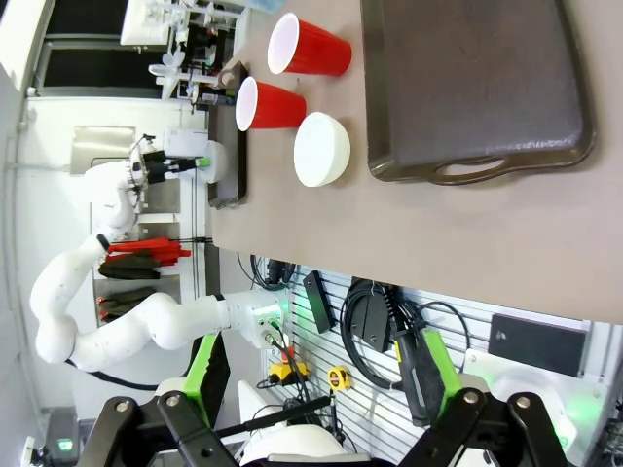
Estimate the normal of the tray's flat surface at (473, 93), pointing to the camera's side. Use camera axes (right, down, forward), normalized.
(-0.84, 0.04, -0.53)
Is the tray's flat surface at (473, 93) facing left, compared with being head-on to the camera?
Yes.
